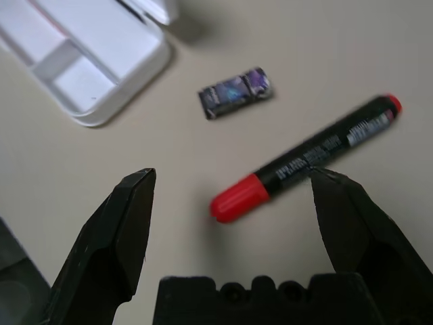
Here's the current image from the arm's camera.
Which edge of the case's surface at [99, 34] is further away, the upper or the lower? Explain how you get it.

Normal (right, down, forward): [-0.13, -0.22, -0.97]
Result: The upper edge

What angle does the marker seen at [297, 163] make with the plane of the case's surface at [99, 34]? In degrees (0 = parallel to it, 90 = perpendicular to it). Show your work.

Ends: right [398, 101]; left [212, 215]
Axis, left to right (right, down, forward): [0.86, -0.51, 0.06]
Other normal: [-0.13, -0.22, -0.97]
Result: 3 degrees

